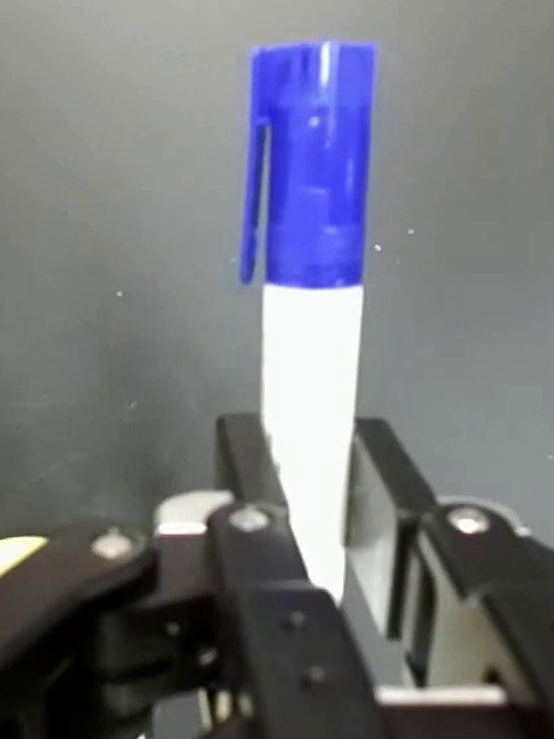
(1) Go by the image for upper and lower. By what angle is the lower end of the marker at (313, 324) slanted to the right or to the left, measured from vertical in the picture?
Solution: 0 degrees.
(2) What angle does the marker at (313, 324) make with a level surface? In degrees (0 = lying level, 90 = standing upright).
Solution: 10 degrees.
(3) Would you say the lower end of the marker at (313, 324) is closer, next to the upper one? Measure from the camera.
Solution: No.
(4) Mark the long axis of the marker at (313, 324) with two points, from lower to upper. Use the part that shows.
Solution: (313, 598) and (314, 41)
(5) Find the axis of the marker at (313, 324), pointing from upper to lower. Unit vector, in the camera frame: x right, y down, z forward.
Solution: [0.01, 0.97, 0.22]
